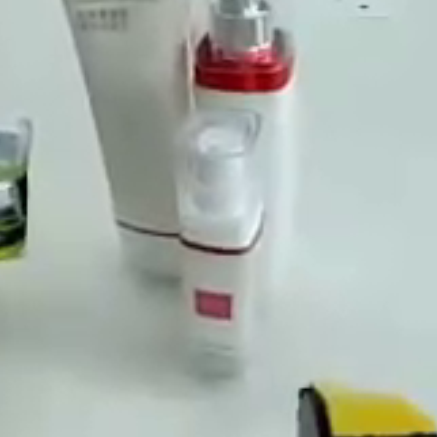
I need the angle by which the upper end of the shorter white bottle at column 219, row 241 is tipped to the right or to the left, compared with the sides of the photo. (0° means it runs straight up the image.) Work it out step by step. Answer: Ends: upper column 215, row 109; lower column 215, row 373
Result: 0 degrees
